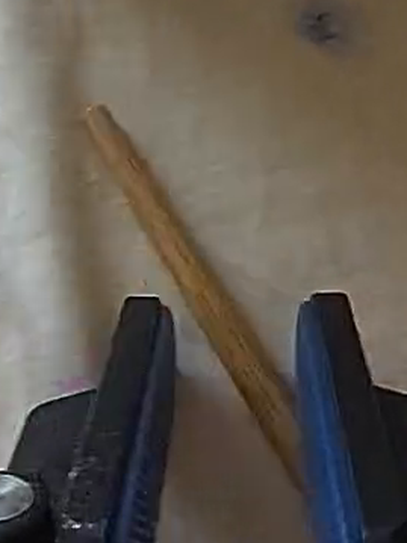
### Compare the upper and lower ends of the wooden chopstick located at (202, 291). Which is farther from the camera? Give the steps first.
Ends: upper (92, 102); lower (316, 476)
Axis, lower to upper (right, down, forward): (-0.50, -0.84, 0.20)
Result: the upper end

